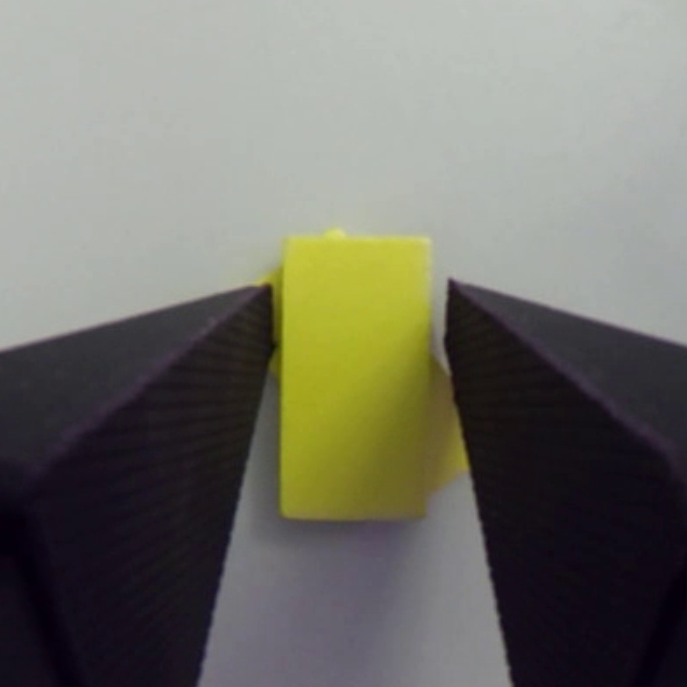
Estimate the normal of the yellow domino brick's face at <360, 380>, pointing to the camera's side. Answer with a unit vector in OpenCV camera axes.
[0.02, 0.18, -0.98]
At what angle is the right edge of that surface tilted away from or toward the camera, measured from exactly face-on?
2° away
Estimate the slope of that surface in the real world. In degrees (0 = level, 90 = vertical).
6°
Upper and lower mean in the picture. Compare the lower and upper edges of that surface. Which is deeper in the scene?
Lower
